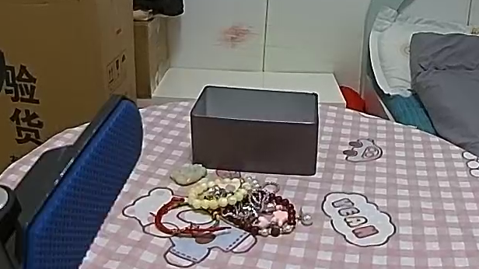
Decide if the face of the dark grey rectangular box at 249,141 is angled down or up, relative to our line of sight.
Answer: Down
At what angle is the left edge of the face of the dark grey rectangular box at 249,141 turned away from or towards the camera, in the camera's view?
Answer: 7 degrees away
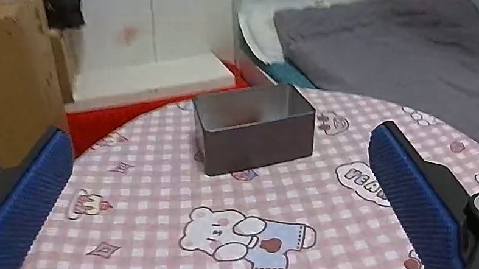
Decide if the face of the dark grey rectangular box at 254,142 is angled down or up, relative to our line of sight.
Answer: Down
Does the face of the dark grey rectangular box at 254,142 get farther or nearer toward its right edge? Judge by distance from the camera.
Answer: Farther
